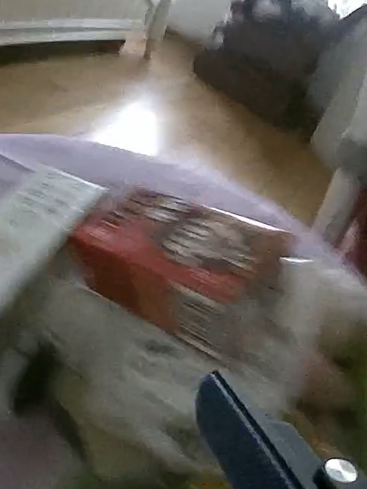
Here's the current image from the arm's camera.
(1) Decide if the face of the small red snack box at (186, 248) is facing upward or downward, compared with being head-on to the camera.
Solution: Upward
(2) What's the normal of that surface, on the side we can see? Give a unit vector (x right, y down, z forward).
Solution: (0.12, -0.74, -0.66)
